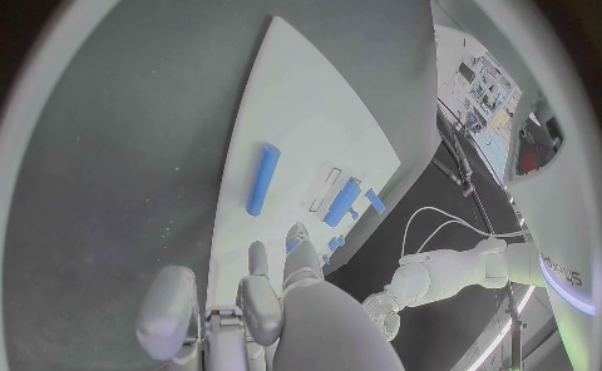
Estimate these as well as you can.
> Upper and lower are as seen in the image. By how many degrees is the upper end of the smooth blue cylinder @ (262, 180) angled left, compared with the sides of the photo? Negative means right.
-17
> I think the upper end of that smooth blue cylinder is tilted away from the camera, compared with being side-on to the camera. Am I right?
Nope.
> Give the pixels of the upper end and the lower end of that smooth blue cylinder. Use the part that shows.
(273, 146) and (252, 215)
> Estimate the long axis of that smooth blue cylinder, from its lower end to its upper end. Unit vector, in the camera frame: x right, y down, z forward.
[0.45, -0.80, -0.41]
